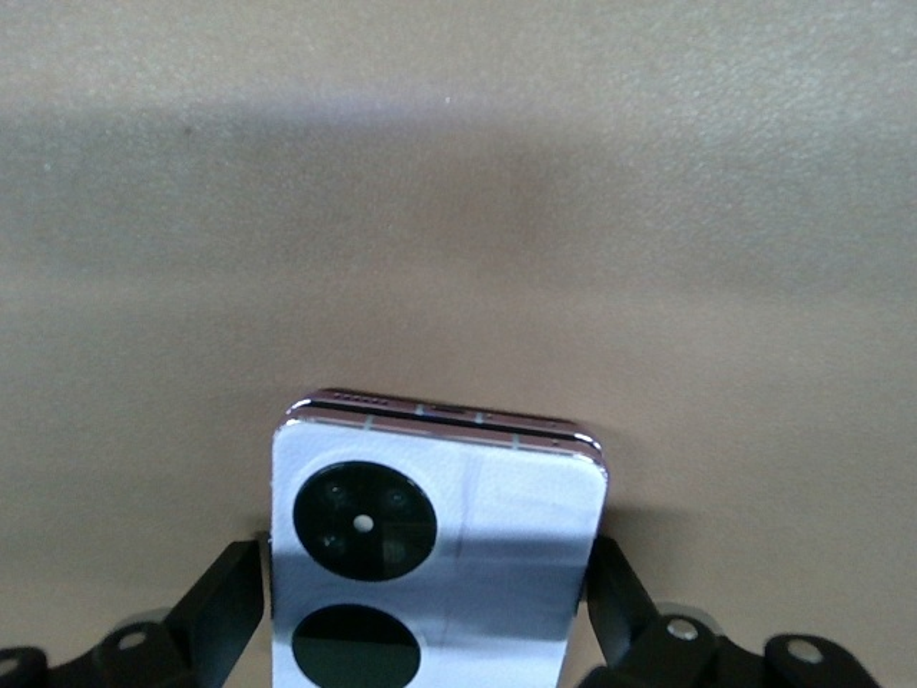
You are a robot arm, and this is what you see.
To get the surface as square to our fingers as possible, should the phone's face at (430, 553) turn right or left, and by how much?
Turn it right by 3 degrees

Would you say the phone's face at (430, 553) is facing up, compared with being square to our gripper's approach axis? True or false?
False

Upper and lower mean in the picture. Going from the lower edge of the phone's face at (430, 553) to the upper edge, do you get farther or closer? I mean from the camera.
Closer

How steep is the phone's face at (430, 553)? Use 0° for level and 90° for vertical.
2 degrees

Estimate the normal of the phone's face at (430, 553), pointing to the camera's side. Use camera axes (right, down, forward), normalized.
[-0.05, 0.31, -0.95]

